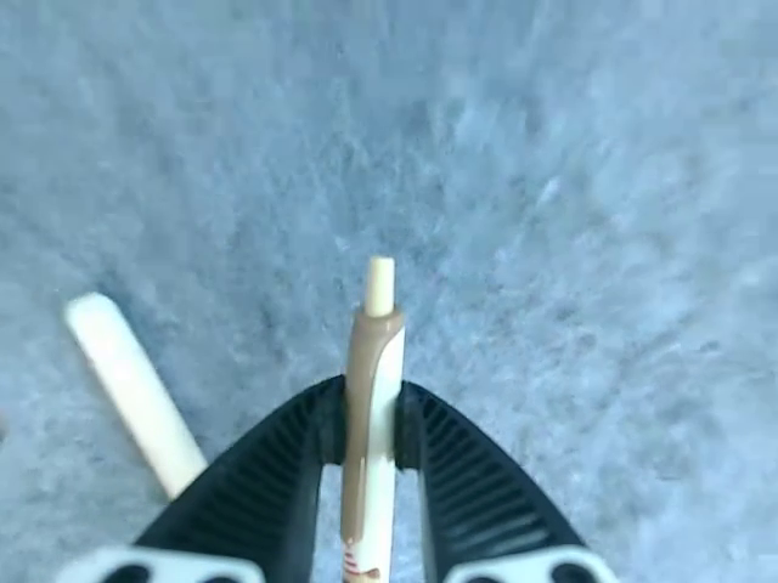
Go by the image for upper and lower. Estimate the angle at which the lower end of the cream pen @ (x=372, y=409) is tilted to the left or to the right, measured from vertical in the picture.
3° to the left

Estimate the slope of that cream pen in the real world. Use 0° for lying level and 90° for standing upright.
2°

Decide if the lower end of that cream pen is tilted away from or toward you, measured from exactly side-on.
away from me

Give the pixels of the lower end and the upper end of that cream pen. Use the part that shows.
(x=362, y=582) and (x=381, y=257)

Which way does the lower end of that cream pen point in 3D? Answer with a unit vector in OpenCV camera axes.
(-0.06, 0.97, 0.22)

